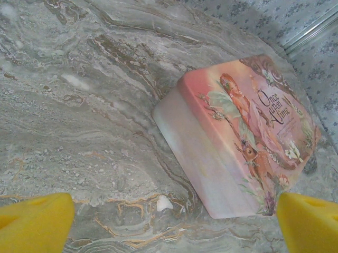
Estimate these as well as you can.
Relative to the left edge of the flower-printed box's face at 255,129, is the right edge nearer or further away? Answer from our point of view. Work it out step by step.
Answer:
Normal (right, down, forward): [0.52, -0.40, -0.75]
Result: further away
